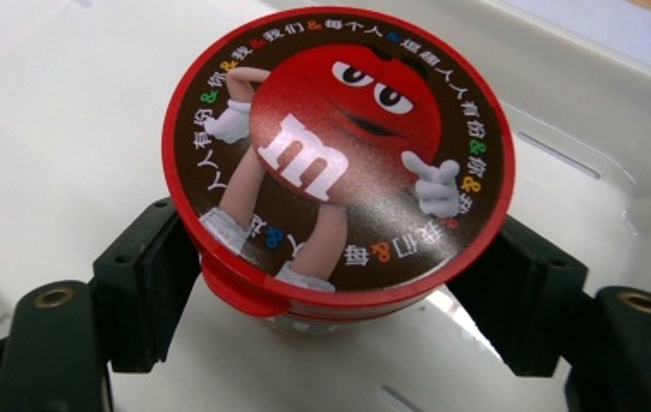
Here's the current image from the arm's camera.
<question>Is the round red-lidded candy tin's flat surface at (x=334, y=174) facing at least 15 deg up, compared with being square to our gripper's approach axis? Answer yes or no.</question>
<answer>Yes</answer>
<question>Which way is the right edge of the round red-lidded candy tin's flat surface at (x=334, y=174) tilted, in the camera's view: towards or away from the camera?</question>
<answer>Away from the camera</answer>
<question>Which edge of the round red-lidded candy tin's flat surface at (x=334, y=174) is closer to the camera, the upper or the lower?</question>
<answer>The lower edge</answer>
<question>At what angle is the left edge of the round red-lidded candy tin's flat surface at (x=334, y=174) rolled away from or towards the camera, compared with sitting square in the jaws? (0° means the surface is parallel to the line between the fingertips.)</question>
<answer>Towards the camera by 1 deg</answer>
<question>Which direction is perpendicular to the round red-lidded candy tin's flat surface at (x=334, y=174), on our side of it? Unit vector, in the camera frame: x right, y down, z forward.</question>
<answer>[0.12, -0.35, -0.93]</answer>
